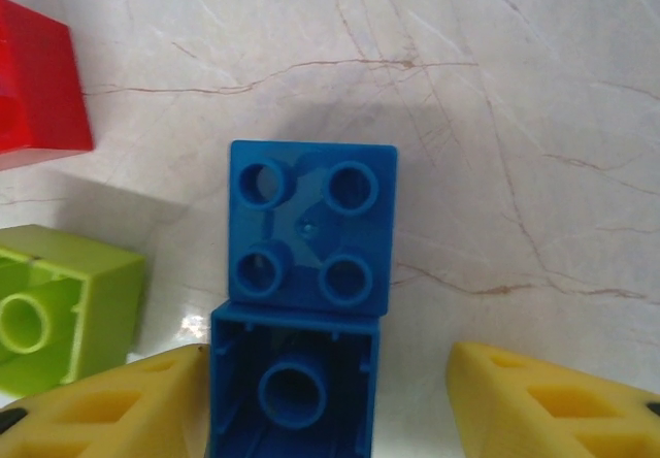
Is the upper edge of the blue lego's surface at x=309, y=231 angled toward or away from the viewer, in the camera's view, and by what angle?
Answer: 9° toward the viewer.
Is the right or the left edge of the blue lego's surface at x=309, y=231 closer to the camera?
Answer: The right edge.
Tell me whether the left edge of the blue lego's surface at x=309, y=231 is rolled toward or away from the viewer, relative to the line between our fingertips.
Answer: Away from the viewer.
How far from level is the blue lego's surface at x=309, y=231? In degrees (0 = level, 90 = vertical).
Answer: 1°.
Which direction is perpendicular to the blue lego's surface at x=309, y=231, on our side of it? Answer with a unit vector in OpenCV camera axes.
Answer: (-0.16, 0.14, -0.98)
